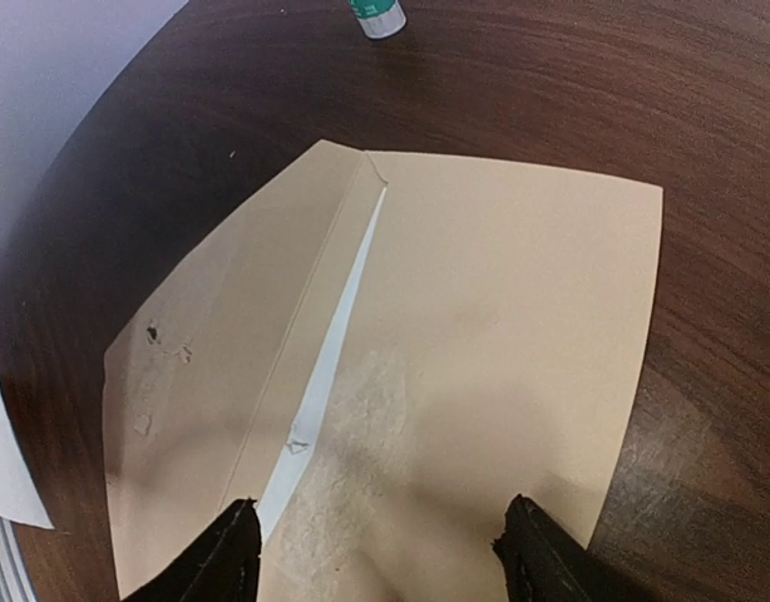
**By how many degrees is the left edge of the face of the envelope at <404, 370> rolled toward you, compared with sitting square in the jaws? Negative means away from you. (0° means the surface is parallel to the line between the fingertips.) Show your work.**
Normal (right, down, forward): [-0.37, -0.37, -0.85]
Line between the fingertips: [1.00, -0.02, 0.01]
Result: -22

